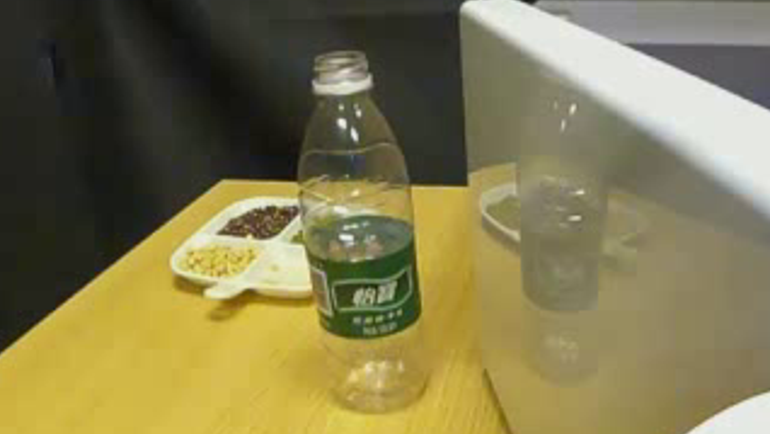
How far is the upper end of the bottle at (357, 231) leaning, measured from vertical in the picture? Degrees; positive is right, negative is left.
-6
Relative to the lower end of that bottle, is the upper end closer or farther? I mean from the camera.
Closer
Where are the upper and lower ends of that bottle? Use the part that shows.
(340, 51) and (379, 411)
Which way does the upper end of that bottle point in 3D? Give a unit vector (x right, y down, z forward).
x=-0.08, y=-0.97, z=-0.24
